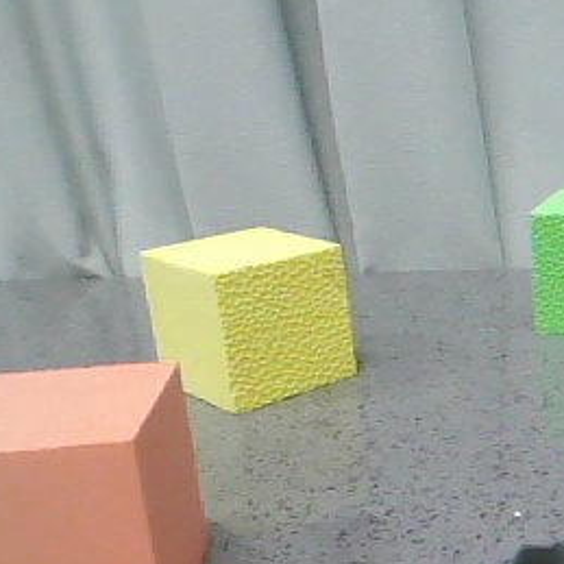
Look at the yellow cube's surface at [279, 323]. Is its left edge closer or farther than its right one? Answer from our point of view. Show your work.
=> Normal (right, down, forward): [0.52, 0.16, -0.84]
Result: closer
